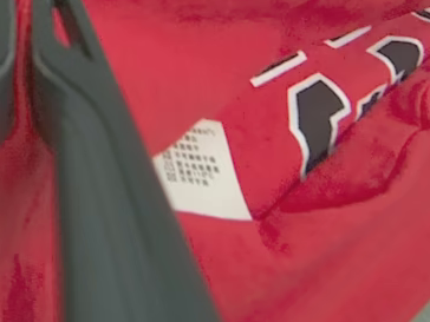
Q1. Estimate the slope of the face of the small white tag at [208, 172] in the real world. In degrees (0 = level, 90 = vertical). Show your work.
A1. Normal (right, down, forward): x=0.66, y=-0.24, z=-0.71
Up: x=0.60, y=-0.20, z=-0.77
Result: 5 deg

